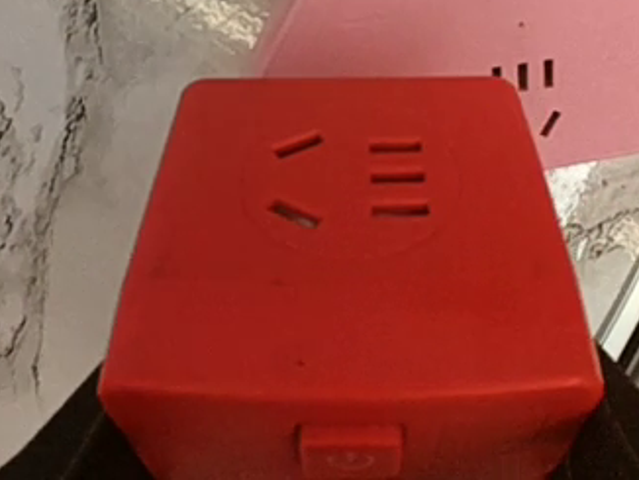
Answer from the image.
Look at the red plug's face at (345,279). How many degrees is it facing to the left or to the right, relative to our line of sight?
0°
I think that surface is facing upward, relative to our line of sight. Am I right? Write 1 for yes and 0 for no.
1
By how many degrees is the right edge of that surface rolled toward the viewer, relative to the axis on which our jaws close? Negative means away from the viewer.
-1
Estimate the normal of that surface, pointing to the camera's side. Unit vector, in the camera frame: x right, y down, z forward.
[-0.03, -0.64, -0.77]
